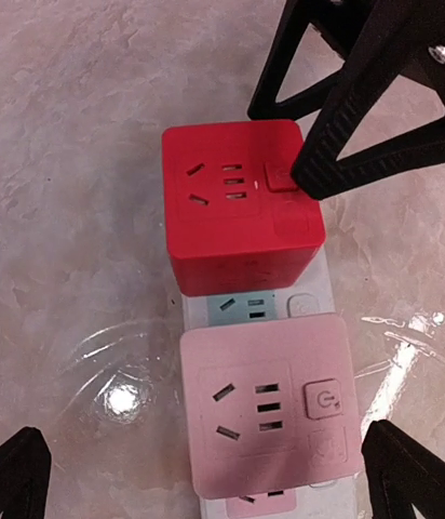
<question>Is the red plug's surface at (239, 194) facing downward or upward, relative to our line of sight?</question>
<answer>up</answer>
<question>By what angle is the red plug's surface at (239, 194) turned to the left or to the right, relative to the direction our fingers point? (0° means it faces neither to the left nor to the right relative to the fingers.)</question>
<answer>2° left</answer>
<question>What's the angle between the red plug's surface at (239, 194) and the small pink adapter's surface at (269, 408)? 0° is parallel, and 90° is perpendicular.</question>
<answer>1°</answer>
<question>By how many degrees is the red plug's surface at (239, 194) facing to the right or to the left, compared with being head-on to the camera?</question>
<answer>4° right</answer>
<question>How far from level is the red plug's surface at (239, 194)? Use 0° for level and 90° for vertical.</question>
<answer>2°</answer>
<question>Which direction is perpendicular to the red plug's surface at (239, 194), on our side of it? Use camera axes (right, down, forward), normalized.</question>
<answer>x=0.02, y=-0.33, z=-0.94</answer>
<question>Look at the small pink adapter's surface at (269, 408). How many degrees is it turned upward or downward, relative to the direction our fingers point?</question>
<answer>45° up</answer>
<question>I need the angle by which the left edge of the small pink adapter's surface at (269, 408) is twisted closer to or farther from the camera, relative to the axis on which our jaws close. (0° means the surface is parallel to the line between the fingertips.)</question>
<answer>0°</answer>
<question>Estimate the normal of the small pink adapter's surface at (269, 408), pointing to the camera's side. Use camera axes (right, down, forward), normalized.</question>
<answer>x=0.04, y=-0.33, z=-0.94</answer>
